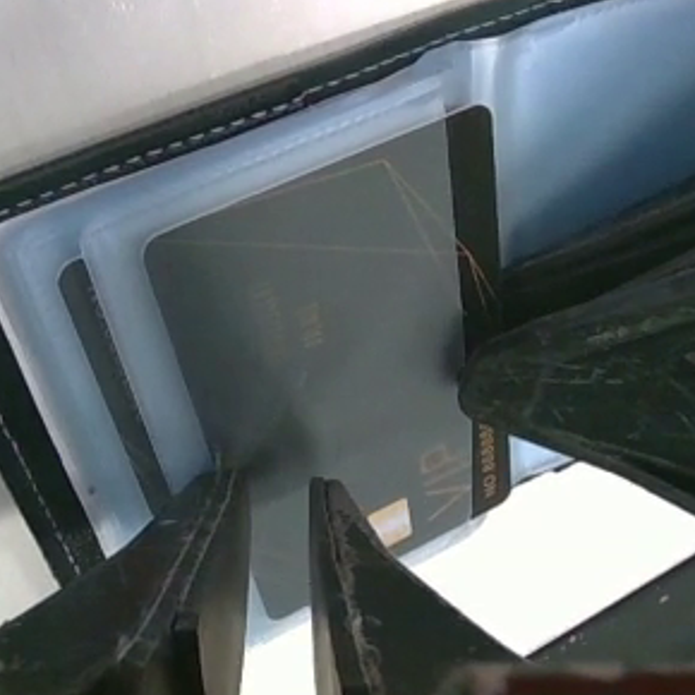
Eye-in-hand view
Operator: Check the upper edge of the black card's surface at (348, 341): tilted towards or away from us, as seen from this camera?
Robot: Towards us.
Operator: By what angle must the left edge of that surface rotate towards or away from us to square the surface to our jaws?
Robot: Turn it away from us by 28°.
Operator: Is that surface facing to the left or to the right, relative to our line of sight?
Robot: To the right.
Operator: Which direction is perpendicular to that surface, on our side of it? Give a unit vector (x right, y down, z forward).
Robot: [0.48, 0.48, -0.73]
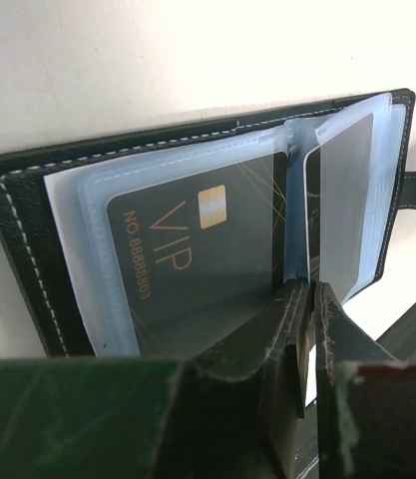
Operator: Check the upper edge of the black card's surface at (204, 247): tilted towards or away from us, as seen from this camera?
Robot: Towards us.
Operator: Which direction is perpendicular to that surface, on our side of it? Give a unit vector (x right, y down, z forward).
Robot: [0.54, 0.38, -0.75]
